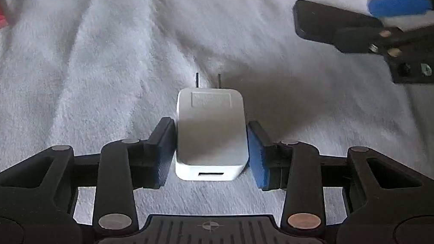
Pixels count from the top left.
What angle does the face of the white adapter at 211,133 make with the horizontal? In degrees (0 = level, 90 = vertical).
9°
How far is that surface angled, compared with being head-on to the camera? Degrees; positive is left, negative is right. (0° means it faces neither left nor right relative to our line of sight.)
-2
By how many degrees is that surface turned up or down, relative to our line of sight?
Up by 30°
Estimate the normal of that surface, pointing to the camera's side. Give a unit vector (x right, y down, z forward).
(0.05, -0.53, -0.85)
